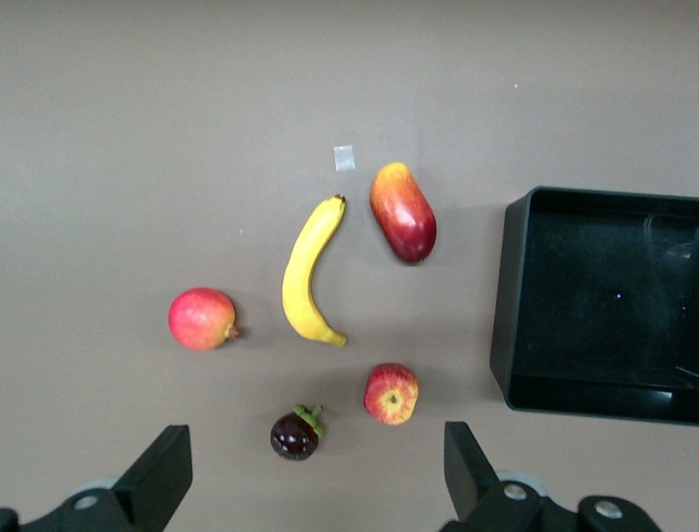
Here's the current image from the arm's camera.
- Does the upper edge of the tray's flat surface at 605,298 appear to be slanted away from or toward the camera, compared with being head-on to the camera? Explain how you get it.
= Normal (right, down, forward): x=-0.05, y=0.08, z=-1.00
Result: toward
